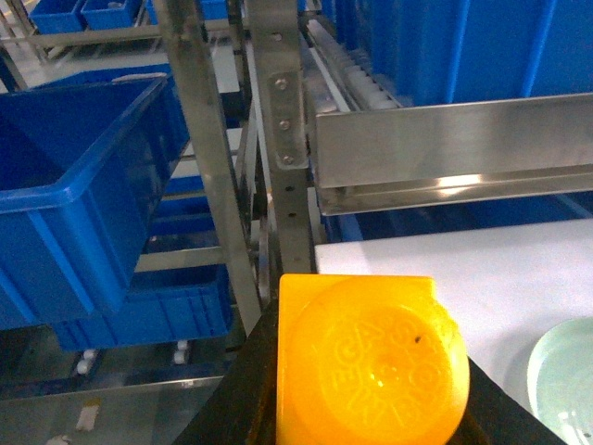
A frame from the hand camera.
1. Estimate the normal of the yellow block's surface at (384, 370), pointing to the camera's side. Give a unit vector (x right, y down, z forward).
(-0.01, -0.37, -0.93)
